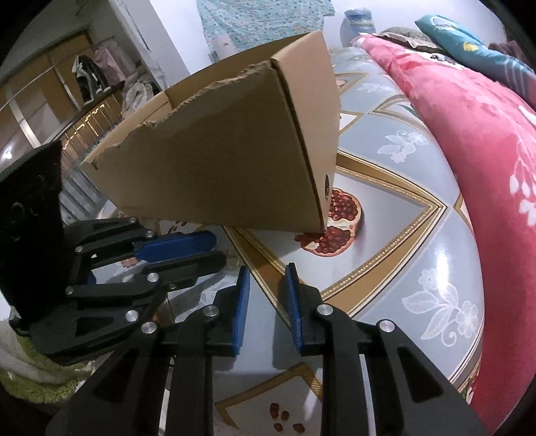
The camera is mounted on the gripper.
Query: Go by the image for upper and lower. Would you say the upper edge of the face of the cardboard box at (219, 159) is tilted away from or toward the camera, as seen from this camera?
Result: toward the camera
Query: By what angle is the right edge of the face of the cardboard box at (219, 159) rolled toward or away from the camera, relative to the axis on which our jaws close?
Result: toward the camera by 17 degrees
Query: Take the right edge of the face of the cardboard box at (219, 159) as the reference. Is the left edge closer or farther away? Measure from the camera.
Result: farther away
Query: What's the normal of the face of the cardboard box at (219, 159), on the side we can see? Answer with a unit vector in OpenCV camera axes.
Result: x=-0.28, y=0.82, z=-0.50
